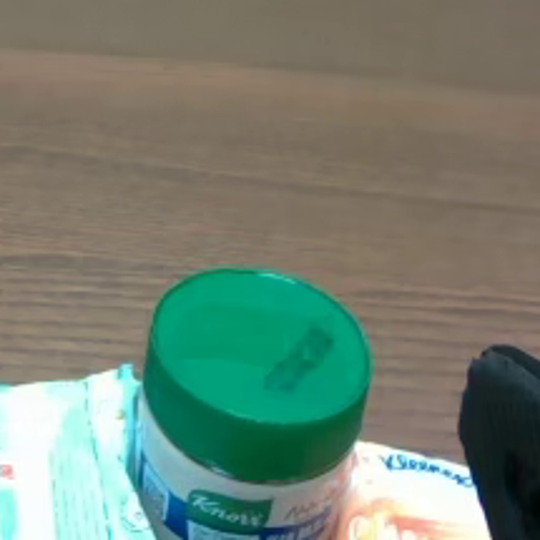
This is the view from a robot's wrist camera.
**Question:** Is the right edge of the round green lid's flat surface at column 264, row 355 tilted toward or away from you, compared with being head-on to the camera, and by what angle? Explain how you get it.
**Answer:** Normal (right, down, forward): x=0.14, y=-0.72, z=-0.68
Result: 11° away.

